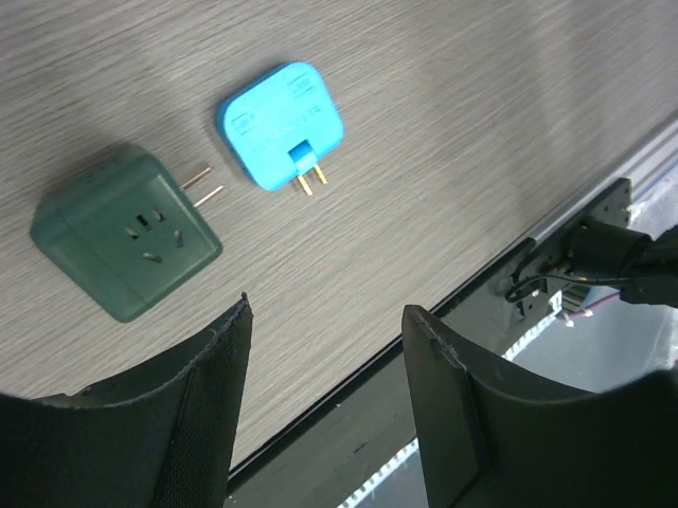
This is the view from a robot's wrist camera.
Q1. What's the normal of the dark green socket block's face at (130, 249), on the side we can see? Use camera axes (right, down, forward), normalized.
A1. x=0.51, y=0.27, z=-0.81

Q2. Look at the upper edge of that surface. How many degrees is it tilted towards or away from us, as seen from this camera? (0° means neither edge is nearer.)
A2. 15° towards

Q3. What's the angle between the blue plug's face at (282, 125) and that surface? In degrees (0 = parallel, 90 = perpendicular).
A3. 2°

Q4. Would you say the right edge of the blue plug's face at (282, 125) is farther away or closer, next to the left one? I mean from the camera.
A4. farther away

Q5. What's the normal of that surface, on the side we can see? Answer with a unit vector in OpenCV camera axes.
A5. x=0.51, y=0.30, z=-0.81

